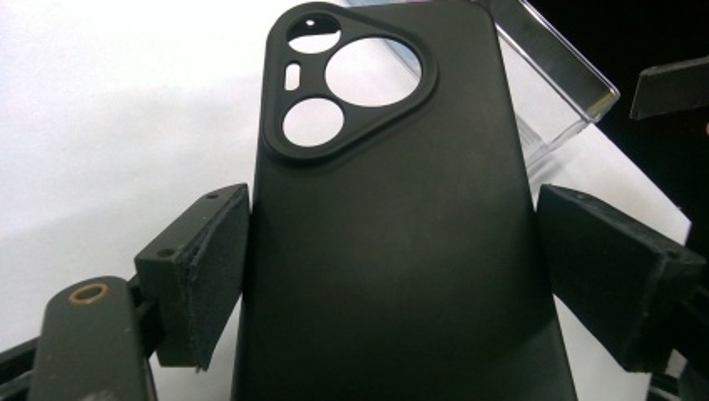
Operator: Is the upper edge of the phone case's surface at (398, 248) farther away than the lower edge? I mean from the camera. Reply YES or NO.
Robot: YES
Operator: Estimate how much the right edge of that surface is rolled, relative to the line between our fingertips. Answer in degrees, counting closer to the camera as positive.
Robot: 2
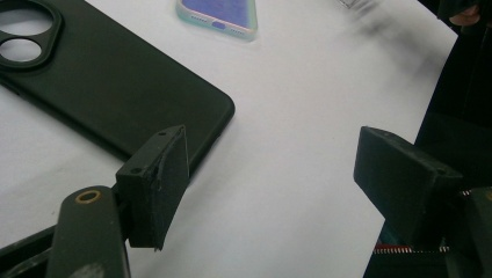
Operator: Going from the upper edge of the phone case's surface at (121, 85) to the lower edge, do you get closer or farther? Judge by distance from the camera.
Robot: closer
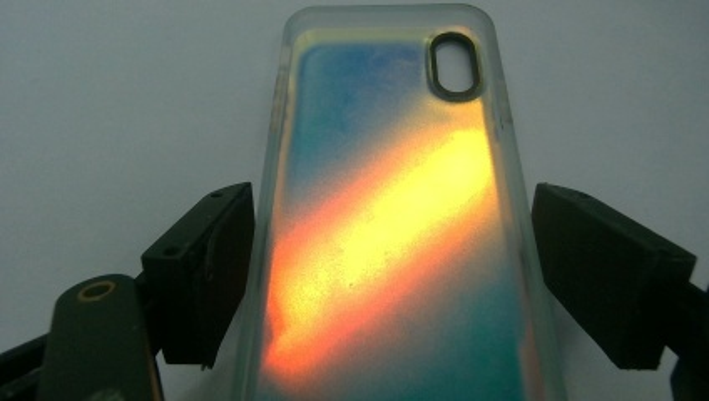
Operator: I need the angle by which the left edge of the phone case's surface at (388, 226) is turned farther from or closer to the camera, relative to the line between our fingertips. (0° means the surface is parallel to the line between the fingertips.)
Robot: 2° farther from the camera
